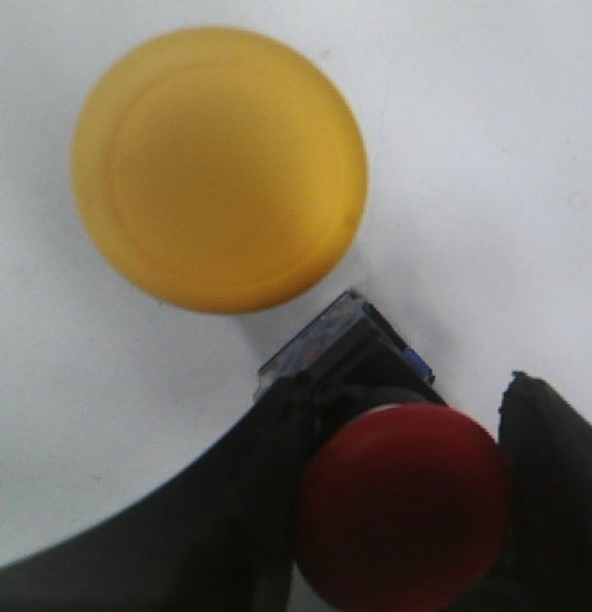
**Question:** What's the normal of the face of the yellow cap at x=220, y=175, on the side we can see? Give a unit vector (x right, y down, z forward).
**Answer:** (0.14, 0.25, -0.96)

